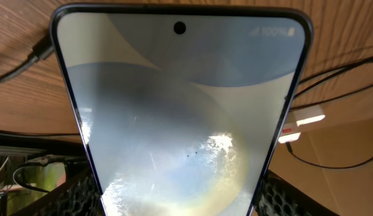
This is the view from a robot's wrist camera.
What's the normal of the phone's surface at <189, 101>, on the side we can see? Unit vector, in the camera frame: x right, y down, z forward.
x=-0.02, y=0.46, z=-0.89
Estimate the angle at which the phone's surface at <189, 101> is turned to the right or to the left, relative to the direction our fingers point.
2 degrees left.
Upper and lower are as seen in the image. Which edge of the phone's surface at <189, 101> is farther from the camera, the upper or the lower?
Lower.
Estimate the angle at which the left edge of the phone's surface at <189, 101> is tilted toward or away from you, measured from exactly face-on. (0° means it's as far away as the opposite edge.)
1 degree away.
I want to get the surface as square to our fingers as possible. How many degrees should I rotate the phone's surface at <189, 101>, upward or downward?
Turn it 2 degrees up.
